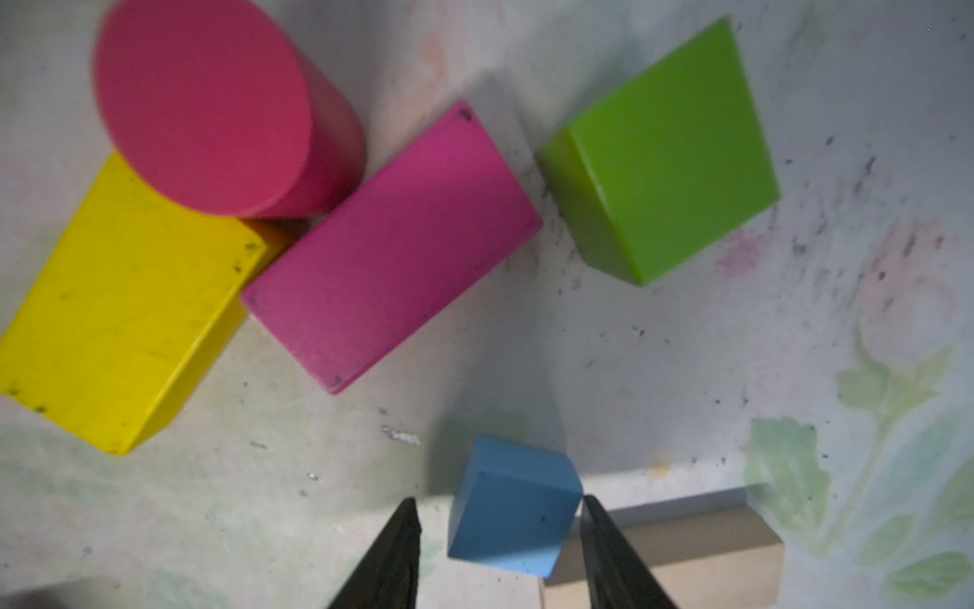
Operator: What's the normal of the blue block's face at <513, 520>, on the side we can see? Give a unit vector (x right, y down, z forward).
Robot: (0.08, 0.14, -0.99)
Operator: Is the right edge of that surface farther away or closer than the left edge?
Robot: Farther away.
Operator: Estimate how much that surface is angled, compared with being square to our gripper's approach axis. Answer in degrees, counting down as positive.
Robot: -17
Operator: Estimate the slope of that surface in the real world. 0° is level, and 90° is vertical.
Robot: 5 degrees.
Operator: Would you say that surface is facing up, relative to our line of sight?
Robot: Nope.
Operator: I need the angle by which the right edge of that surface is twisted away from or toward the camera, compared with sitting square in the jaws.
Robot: Away by 6 degrees.
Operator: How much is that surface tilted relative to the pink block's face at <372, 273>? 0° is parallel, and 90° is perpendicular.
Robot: 7 degrees.
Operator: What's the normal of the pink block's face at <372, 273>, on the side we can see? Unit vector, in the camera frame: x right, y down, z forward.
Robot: (0.06, 0.25, -0.97)
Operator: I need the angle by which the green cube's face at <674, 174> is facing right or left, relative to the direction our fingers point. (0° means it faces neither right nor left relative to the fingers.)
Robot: Right by 4 degrees.
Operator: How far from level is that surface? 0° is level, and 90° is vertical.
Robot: 1 degree.
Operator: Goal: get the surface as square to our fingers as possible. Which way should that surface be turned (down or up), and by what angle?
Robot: Turn it down by 11 degrees.
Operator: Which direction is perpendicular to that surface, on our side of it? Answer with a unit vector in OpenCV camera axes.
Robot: (0.05, 0.23, -0.97)
